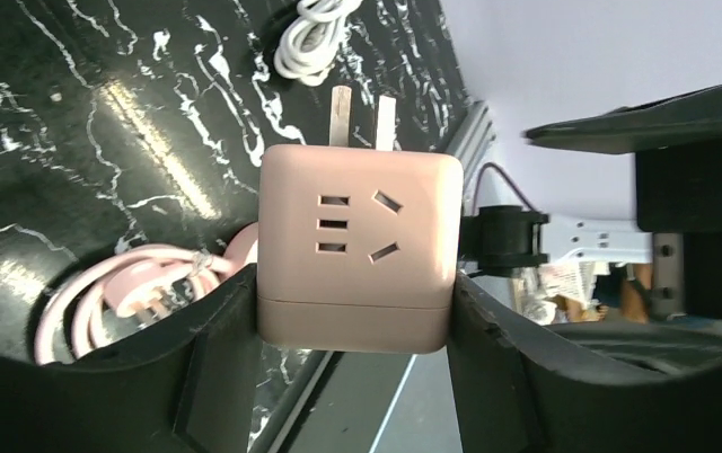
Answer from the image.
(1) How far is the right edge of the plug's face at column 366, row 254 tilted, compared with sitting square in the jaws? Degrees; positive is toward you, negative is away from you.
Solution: 0
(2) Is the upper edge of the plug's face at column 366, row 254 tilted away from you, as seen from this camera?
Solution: No.
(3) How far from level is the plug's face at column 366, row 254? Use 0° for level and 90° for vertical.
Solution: 54 deg.
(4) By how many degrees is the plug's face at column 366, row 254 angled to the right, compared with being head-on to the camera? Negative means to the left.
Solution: 1
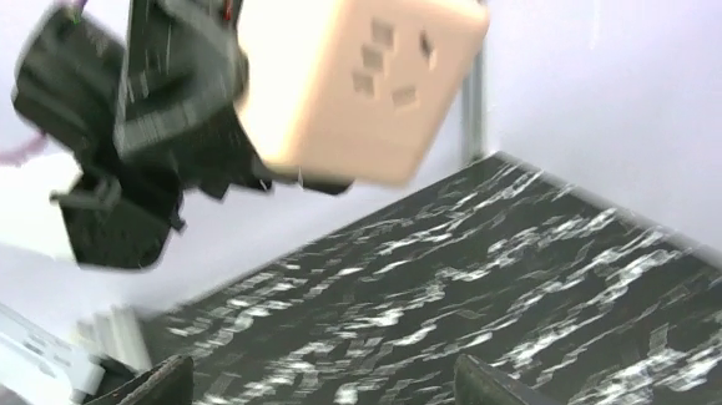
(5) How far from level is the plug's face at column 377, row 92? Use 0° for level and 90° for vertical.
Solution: 86 deg.
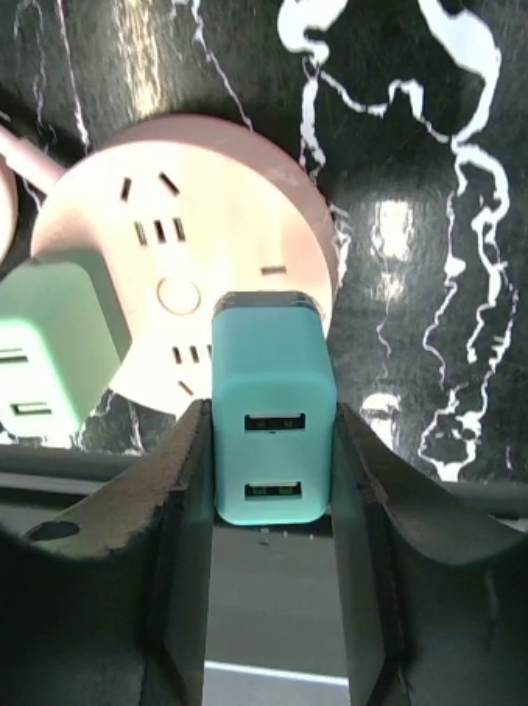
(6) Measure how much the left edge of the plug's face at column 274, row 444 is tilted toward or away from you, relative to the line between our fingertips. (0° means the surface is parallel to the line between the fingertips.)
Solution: 4 deg toward me.
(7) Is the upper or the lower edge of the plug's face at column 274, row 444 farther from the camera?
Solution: The lower edge.
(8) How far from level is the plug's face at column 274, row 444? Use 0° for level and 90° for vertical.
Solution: 17 deg.
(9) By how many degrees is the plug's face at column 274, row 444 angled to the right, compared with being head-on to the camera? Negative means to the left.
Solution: 4
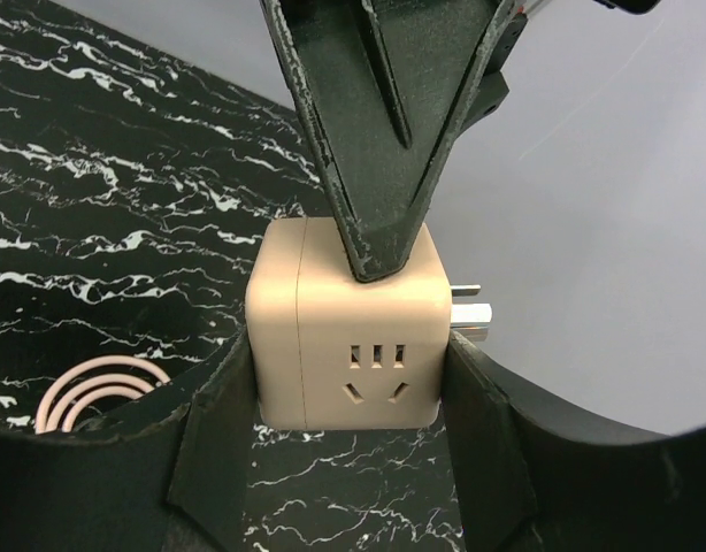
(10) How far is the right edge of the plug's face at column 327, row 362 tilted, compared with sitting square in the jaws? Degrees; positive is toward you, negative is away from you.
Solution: -1
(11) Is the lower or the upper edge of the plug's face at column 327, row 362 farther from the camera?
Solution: The lower edge.
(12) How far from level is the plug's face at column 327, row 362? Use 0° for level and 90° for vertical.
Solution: 70 deg.
